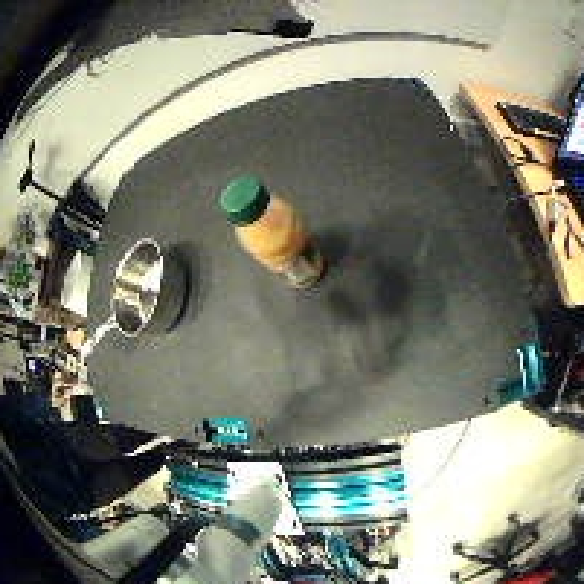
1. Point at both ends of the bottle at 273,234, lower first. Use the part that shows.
317,281 and 228,183
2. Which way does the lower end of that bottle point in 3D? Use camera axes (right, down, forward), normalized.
[0.45, 0.33, 0.83]
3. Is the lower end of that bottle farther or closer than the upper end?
farther
